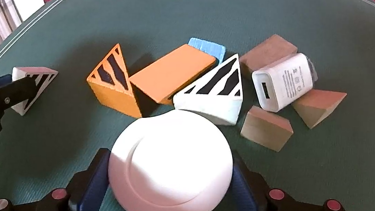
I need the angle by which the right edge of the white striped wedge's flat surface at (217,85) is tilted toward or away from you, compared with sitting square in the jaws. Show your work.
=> Normal (right, down, forward): (-0.04, -0.58, -0.81)
Line between the fingertips: (1.00, 0.00, 0.10)
Result: 7 degrees toward me
